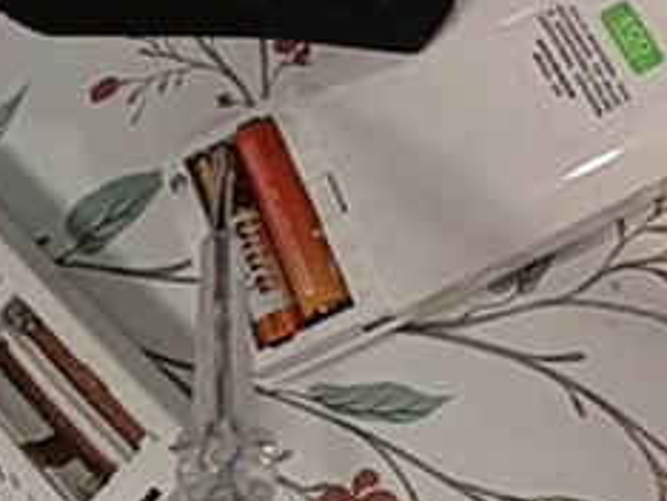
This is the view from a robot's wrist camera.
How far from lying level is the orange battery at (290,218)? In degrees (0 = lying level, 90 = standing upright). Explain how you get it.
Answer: Ends: upper (250,123); lower (330,314)
Axis, lower to upper (right, down, forward): x=-0.38, y=-0.88, z=0.28
Up: x=-0.27, y=-0.20, z=-0.94
Result: 1 degree.
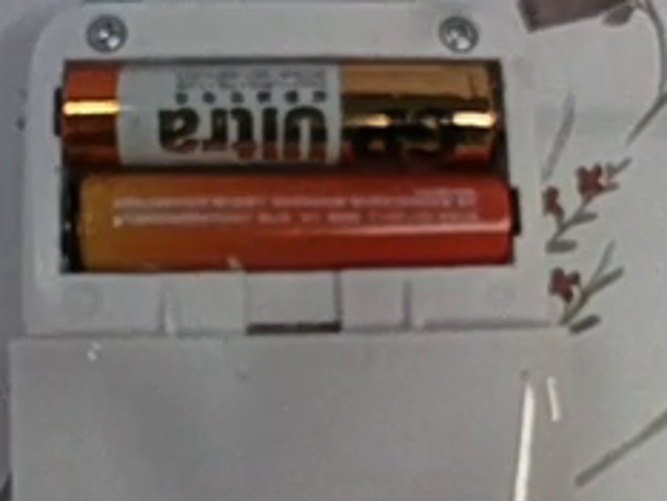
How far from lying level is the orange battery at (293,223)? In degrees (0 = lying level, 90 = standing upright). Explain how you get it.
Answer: Ends: right (514,221); left (72,225)
Axis, left to right (right, down, forward): x=0.99, y=-0.01, z=0.12
Up: x=0.10, y=-0.16, z=-0.98
Result: 1 degree.
